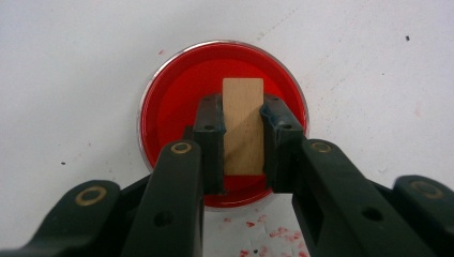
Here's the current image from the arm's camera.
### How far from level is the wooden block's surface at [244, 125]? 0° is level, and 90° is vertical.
10 degrees.

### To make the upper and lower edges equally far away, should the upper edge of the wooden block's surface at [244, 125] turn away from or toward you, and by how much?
Turn it 5 degrees away from me.

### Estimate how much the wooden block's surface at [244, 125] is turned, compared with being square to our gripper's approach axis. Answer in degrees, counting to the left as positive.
1

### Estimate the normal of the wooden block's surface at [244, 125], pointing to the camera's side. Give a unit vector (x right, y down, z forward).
(-0.01, 0.11, -0.99)

